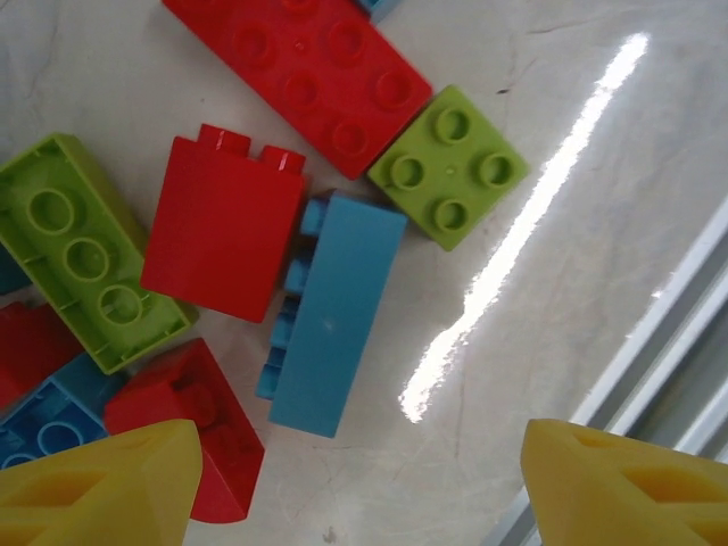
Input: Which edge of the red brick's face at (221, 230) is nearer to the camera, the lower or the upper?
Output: Upper
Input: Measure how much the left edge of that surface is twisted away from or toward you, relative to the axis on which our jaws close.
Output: Toward by 3°
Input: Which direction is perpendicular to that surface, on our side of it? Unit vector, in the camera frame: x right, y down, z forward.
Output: [0.07, 0.23, -0.97]
